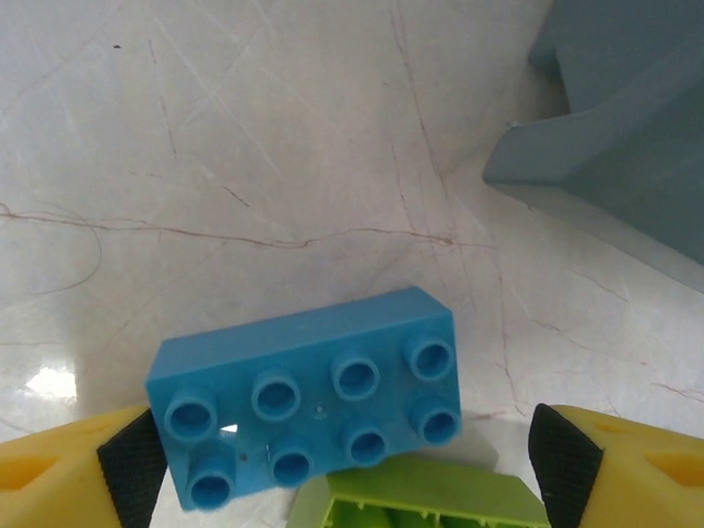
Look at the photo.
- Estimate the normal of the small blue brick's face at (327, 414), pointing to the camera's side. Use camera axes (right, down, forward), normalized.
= (0.22, 0.18, -0.96)
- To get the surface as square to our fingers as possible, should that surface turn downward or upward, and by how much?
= turn it down by 15°
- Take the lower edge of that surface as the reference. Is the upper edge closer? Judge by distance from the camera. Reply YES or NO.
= YES
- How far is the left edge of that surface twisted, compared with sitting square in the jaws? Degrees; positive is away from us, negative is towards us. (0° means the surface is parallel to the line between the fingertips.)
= -12
